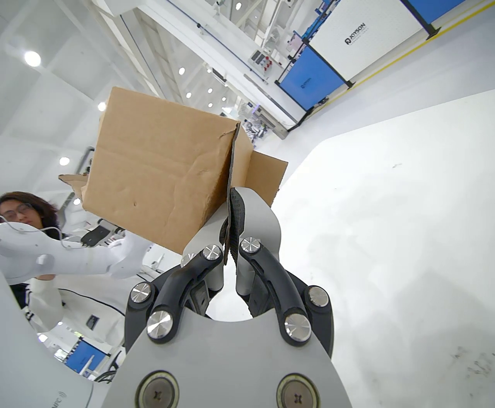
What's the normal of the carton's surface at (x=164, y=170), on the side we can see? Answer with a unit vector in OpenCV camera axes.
[-0.08, 0.11, -0.99]
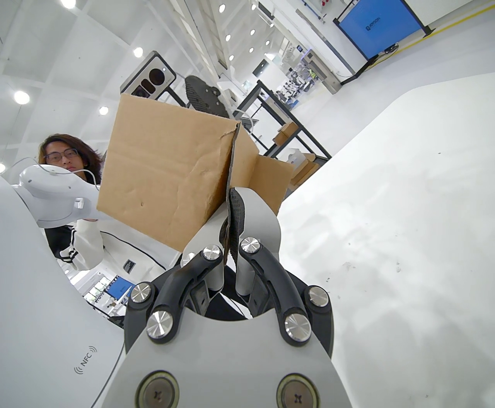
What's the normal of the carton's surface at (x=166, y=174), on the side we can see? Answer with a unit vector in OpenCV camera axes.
[-0.20, 0.07, -0.98]
